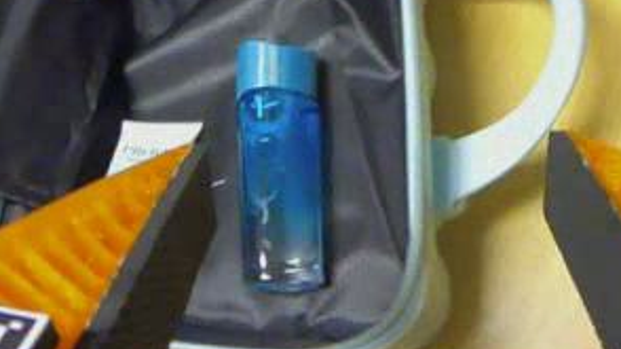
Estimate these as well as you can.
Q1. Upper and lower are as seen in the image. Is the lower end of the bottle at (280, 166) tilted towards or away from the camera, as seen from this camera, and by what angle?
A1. 19° towards the camera.

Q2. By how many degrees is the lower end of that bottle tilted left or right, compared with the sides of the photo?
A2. 3° right.

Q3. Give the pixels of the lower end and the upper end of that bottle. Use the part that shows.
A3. (289, 291) and (274, 41)

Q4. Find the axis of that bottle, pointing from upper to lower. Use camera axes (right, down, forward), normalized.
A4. x=0.06, y=0.95, z=-0.29

